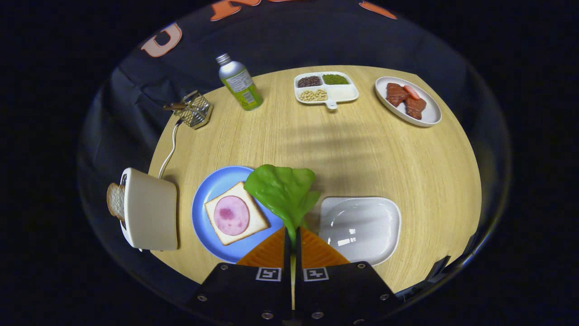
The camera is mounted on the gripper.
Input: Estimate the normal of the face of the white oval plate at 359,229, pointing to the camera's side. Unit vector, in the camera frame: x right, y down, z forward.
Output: (-0.25, -0.33, -0.91)
